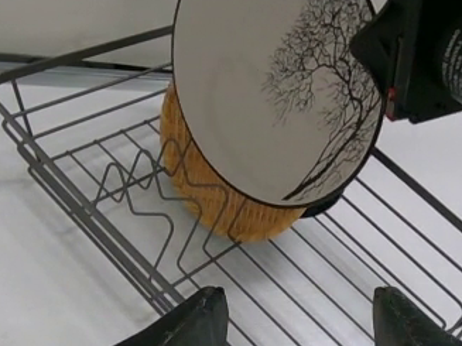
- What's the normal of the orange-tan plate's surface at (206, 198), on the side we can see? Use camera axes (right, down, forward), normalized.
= x=-0.63, y=0.14, z=-0.77
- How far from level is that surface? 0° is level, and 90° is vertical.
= 72 degrees
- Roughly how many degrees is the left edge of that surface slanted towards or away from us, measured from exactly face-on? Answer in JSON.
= {"direction": "away", "degrees": 42}
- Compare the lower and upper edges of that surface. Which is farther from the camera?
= The lower edge
